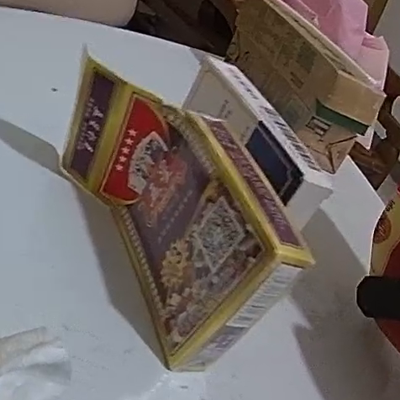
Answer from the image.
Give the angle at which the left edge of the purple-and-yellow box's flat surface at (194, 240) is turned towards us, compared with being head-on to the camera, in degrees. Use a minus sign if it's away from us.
-50

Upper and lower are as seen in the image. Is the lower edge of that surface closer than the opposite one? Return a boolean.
True

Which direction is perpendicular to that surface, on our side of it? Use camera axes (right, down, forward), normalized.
(-0.76, -0.16, -0.63)

